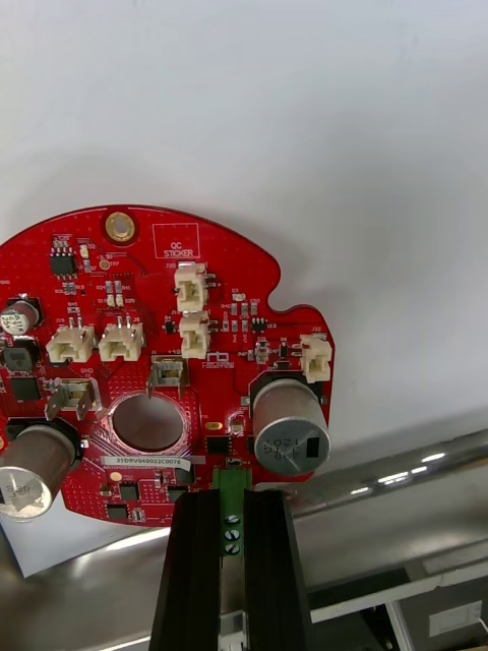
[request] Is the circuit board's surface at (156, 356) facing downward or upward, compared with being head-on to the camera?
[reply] Down.
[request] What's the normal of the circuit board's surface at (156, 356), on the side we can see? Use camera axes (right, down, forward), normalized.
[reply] x=0.07, y=0.40, z=-0.91
